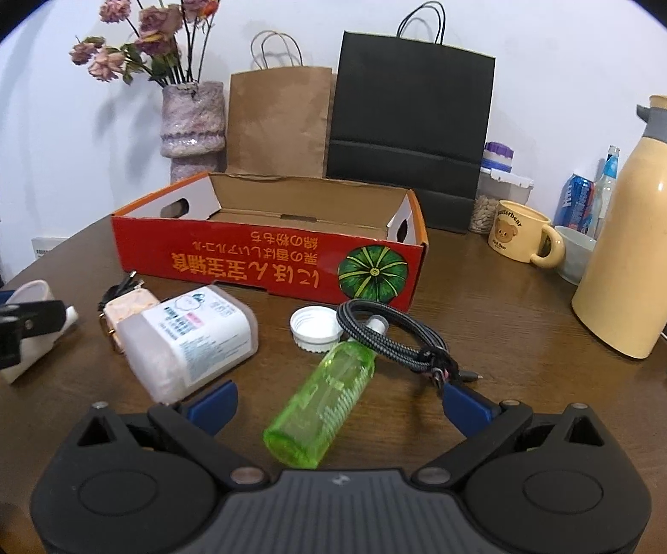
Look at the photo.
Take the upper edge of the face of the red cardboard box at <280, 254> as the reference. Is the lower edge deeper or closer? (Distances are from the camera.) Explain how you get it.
Normal (right, down, forward): x=-0.17, y=0.50, z=-0.85
Result: Deeper.
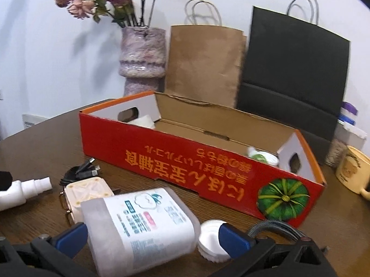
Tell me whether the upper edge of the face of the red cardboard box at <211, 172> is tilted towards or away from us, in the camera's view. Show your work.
Normal (right, down, forward): x=-0.36, y=0.36, z=-0.86
Result: Towards.
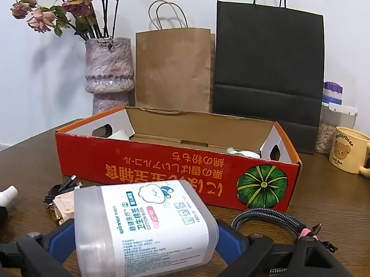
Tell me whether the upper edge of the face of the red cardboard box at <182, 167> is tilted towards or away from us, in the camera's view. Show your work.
Normal (right, down, forward): x=-0.23, y=0.32, z=-0.92
Result: Towards.
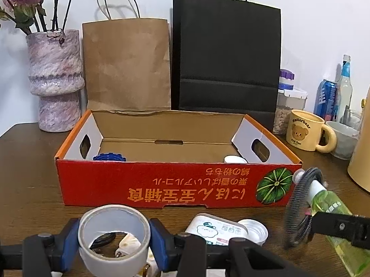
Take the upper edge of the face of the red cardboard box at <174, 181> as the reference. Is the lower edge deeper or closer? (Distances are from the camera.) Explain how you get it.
Normal (right, down, forward): x=0.16, y=0.42, z=-0.89
Result: Deeper.
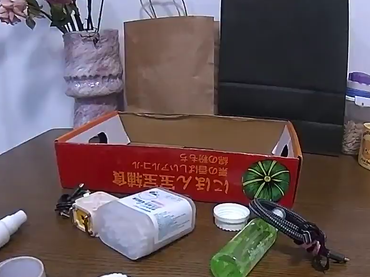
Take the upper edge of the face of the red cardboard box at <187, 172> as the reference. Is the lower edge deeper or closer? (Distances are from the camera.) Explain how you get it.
Normal (right, down, forward): x=-0.21, y=0.29, z=-0.93
Result: Deeper.
